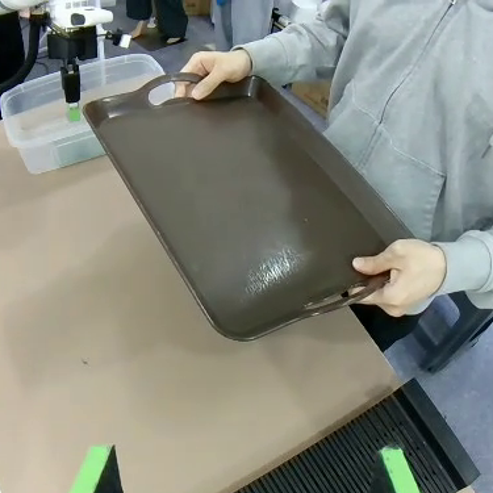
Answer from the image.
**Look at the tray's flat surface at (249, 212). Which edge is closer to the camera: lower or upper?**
lower

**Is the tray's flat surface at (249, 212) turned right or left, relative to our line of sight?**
right

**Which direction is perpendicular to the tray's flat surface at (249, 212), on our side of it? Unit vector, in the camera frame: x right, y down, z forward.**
[0.22, -0.60, -0.77]

